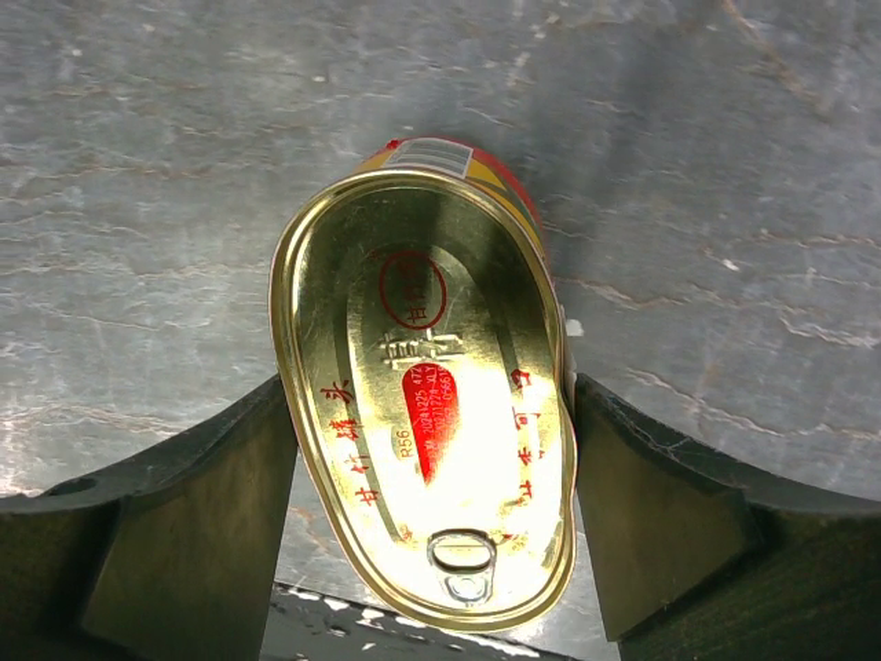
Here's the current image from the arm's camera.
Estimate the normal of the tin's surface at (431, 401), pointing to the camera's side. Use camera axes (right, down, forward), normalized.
(-0.08, 0.27, -0.96)
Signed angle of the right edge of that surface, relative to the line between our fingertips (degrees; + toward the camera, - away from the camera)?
5
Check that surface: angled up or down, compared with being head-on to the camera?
down
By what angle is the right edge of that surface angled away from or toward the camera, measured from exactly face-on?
toward by 6°
